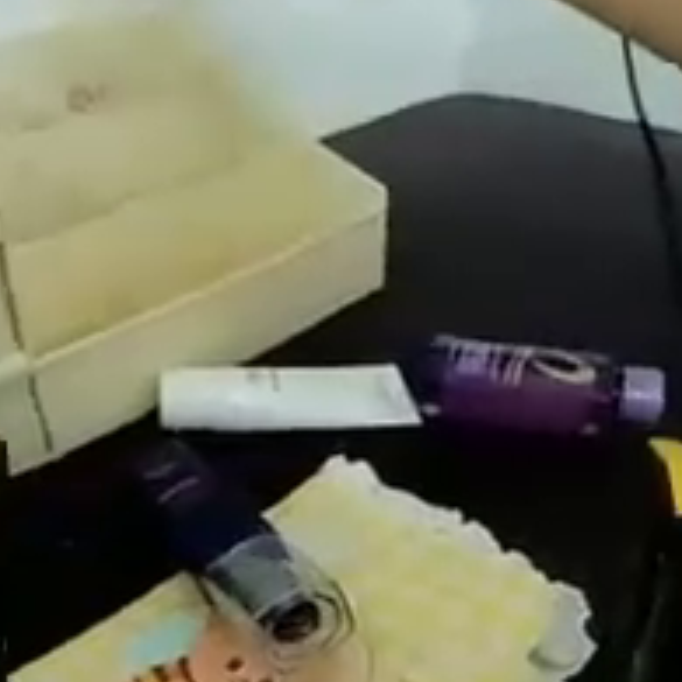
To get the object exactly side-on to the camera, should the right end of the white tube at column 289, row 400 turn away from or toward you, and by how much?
Turn it 14° toward me.
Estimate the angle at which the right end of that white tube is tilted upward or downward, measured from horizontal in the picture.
1° upward.
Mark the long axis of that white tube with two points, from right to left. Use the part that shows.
column 420, row 394 and column 158, row 399
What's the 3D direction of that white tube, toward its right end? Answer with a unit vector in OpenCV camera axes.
(0.95, -0.01, 0.31)
